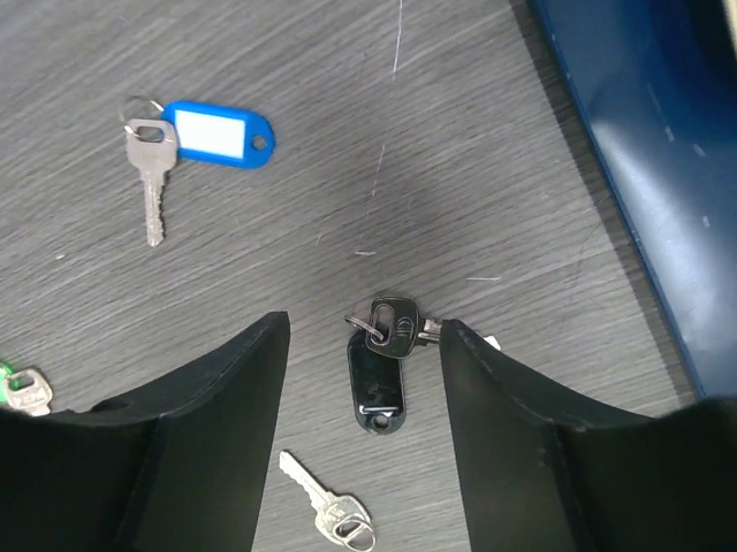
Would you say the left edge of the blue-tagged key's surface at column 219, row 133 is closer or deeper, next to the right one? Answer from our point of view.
Deeper
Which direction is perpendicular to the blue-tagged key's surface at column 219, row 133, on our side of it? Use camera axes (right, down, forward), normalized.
x=-0.18, y=0.26, z=-0.95
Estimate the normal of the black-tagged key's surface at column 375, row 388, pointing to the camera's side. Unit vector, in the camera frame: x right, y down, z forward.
x=-0.19, y=0.20, z=-0.96
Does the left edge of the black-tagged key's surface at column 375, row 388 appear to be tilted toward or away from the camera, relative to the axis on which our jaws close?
Away
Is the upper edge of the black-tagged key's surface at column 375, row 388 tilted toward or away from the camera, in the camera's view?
Toward
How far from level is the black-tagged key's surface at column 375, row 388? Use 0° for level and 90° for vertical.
1°
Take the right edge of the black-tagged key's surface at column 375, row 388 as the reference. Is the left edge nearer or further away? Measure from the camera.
Further away
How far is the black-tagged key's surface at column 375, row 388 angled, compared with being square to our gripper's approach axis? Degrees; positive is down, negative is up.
-38
